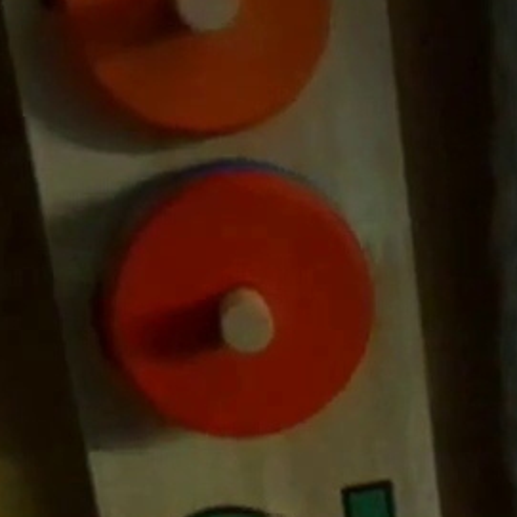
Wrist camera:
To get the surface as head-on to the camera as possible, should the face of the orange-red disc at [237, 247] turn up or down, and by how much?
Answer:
Turn it 9° up
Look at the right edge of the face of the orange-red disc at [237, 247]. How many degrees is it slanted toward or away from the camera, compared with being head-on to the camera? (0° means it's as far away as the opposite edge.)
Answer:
4° away
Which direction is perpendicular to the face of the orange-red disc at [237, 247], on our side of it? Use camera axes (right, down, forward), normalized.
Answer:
(0.08, 0.16, -0.98)
